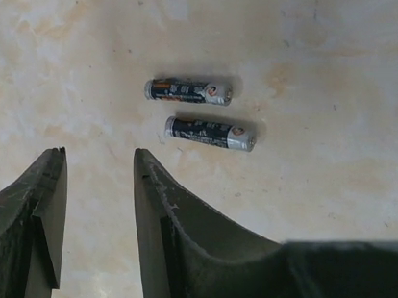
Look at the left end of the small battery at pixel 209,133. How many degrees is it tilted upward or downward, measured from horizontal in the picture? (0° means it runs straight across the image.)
10° upward
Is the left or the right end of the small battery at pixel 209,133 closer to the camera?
the right end
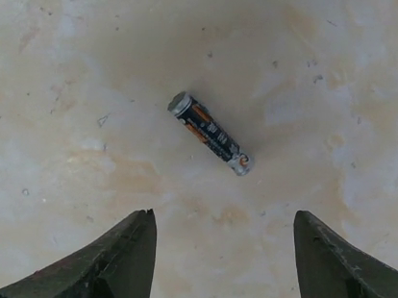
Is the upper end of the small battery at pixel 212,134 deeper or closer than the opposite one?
closer
